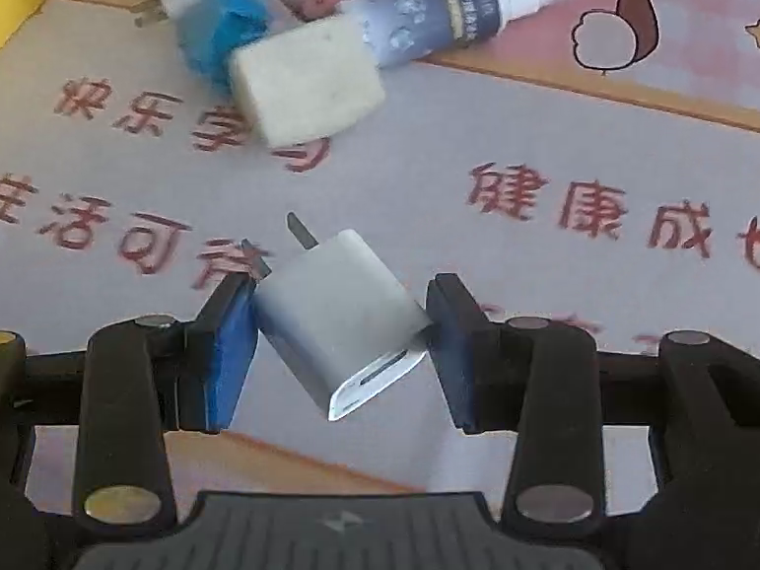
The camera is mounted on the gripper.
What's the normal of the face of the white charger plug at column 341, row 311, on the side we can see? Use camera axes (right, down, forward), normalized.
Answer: x=0.05, y=-0.45, z=-0.89
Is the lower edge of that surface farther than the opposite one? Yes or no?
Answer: No
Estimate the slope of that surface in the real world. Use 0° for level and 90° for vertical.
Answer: 5°
